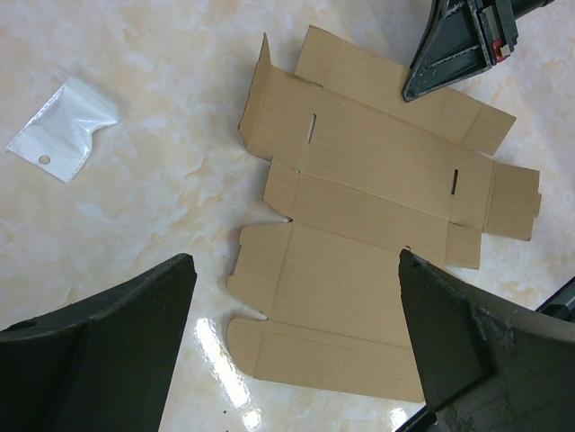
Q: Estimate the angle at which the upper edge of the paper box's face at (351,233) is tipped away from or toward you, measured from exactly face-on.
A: 5° away
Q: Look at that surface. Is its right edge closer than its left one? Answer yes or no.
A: No
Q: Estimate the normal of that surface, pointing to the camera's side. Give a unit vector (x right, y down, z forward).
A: [0.30, -0.12, -0.95]
